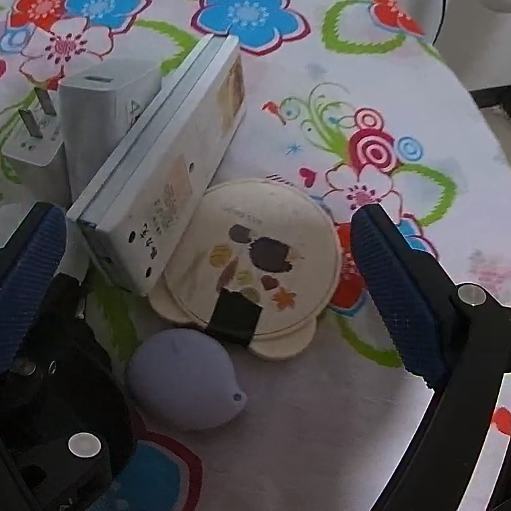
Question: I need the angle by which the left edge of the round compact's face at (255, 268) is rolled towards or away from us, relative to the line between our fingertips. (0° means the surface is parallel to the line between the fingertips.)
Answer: Away by 3°.

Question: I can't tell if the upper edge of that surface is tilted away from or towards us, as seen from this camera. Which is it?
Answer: Away.

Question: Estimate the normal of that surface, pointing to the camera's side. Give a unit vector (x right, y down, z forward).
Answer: x=0.05, y=-0.38, z=-0.92

